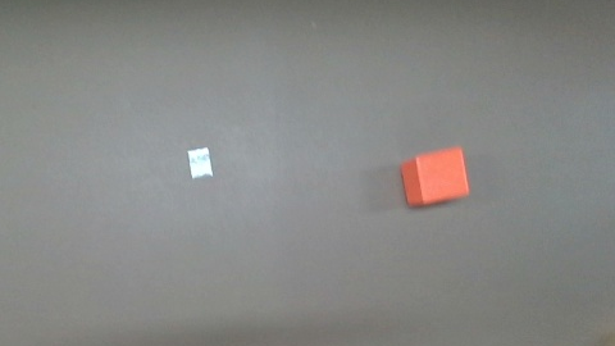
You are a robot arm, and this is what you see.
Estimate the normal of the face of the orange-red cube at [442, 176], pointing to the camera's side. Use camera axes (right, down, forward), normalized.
(0.11, -0.06, -0.99)
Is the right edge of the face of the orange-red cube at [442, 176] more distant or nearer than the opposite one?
more distant
